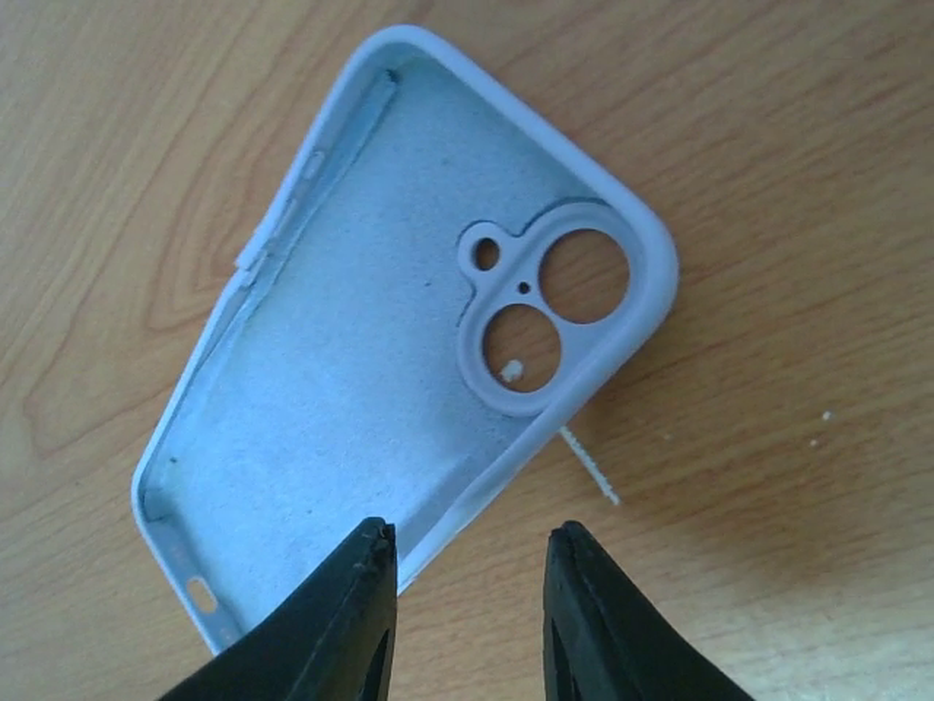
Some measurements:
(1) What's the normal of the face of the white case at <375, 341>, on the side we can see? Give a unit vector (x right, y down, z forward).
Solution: (-0.49, 0.12, -0.86)
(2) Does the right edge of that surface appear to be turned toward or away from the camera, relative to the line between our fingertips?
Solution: Toward the camera.
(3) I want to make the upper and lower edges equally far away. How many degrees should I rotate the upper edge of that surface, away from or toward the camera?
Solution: Turn it 8 deg away from the camera.
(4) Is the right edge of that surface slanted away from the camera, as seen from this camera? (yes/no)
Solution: No.
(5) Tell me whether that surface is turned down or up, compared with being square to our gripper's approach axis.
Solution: Up.
